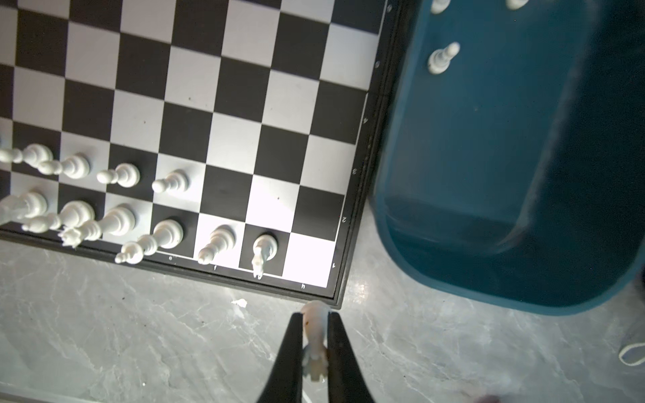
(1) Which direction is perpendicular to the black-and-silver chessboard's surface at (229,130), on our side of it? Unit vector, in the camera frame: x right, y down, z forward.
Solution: [0.04, 0.15, -0.99]
